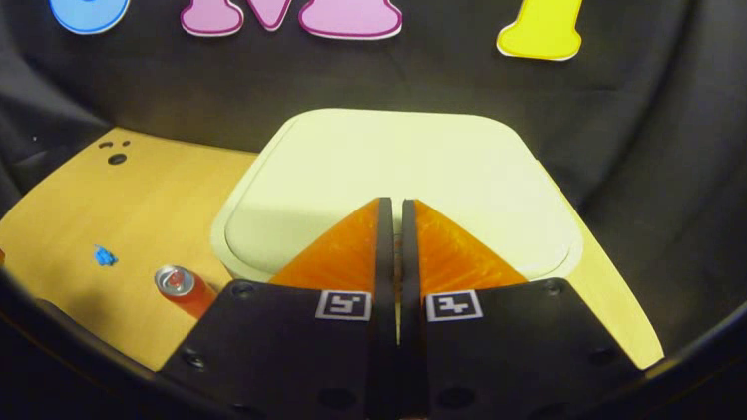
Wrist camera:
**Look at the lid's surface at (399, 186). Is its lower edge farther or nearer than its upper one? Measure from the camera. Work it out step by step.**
Normal (right, down, forward): (0.01, -0.70, -0.72)
Result: nearer

